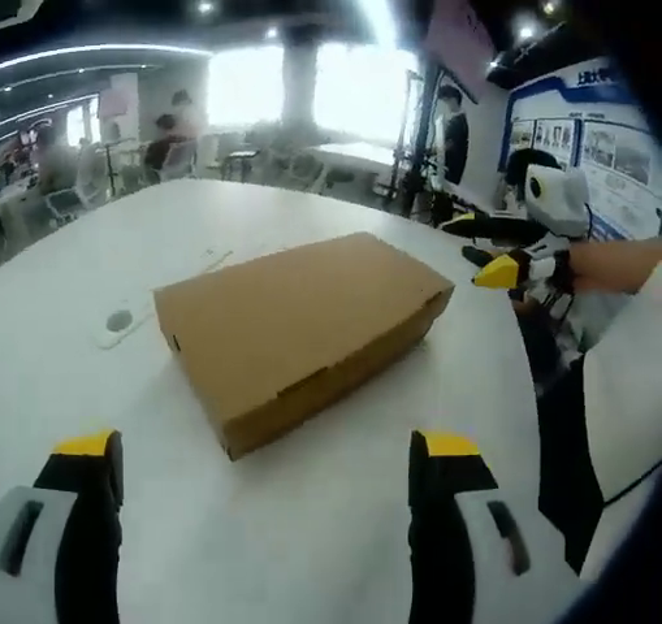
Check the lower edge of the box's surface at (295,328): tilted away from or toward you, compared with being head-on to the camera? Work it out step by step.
Normal (right, down, forward): (0.17, -0.76, -0.63)
Result: Toward
